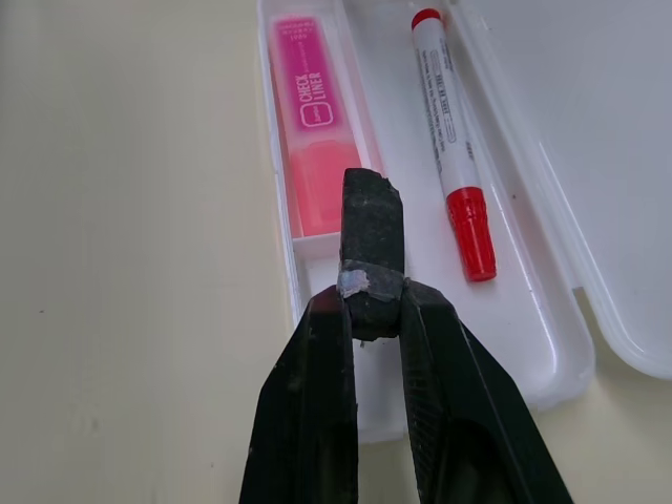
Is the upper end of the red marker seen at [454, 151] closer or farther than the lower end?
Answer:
farther
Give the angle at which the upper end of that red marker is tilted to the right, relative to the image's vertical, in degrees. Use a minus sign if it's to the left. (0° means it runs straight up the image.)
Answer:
-13
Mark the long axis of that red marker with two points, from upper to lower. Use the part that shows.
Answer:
[420, 10] and [483, 281]
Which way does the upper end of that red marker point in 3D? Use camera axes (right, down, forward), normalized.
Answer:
(-0.09, -0.93, 0.37)
